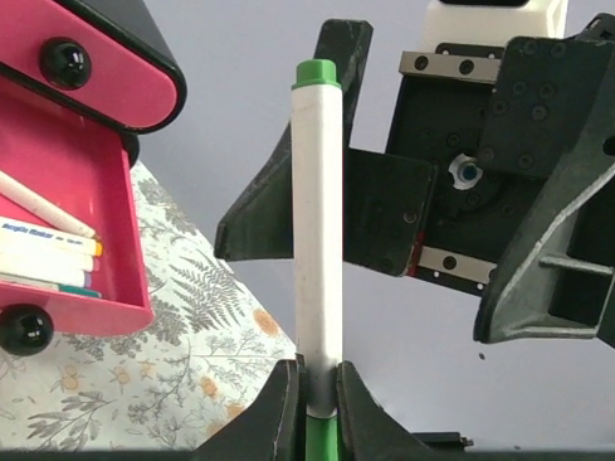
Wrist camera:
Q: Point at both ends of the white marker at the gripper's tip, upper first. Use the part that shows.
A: (316, 59) and (322, 418)
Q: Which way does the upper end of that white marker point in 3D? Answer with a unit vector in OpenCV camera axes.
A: (-0.02, -1.00, -0.03)
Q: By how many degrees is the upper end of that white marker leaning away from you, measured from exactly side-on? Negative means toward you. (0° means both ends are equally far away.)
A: -3
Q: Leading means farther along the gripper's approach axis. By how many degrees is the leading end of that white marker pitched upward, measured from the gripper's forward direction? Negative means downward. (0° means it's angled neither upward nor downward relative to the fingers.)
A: 49
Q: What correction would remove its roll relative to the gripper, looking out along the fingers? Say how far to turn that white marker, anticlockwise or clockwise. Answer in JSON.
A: {"turn": "clockwise", "degrees": 1}
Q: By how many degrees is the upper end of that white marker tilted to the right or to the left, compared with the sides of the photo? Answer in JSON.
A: {"direction": "left", "degrees": 1}
